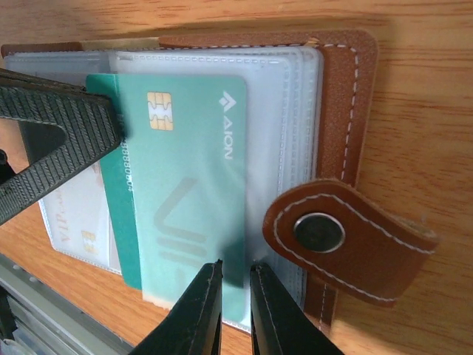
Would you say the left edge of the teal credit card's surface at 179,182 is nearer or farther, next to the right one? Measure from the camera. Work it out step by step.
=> Normal (right, down, forward): (-0.40, 0.35, -0.85)
Result: farther
